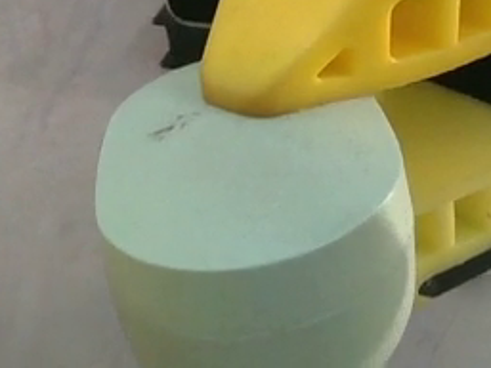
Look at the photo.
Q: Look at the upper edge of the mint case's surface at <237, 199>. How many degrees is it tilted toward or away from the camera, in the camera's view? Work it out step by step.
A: Normal (right, down, forward): x=-0.11, y=-0.74, z=-0.66
Result: Away by 47°
